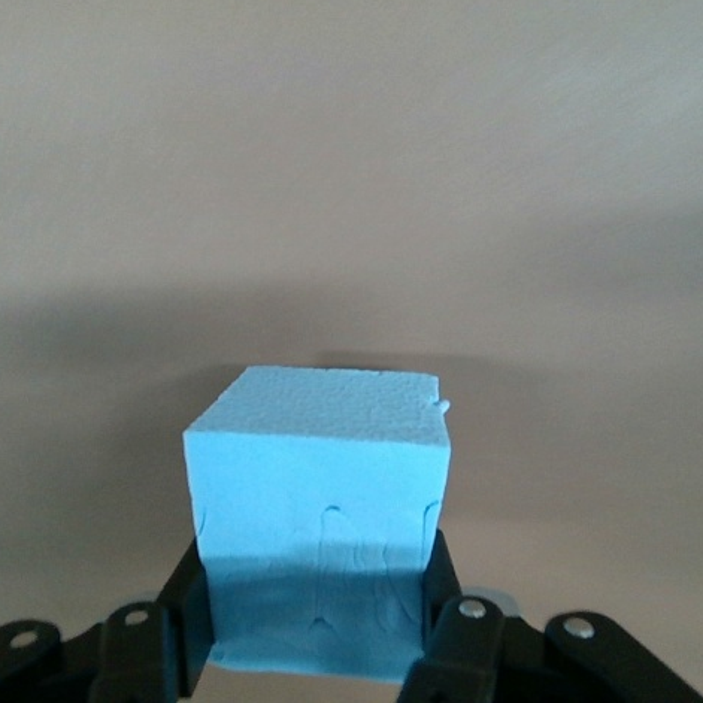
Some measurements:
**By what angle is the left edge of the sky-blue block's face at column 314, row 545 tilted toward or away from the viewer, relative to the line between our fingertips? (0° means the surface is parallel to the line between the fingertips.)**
4 deg away

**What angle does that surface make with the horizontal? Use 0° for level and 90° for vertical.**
2 deg

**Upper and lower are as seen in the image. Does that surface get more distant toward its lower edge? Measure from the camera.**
Yes

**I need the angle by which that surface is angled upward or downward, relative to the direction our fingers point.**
9 deg down

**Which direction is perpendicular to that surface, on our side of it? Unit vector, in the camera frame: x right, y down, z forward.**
x=-0.06, y=0.27, z=-0.96

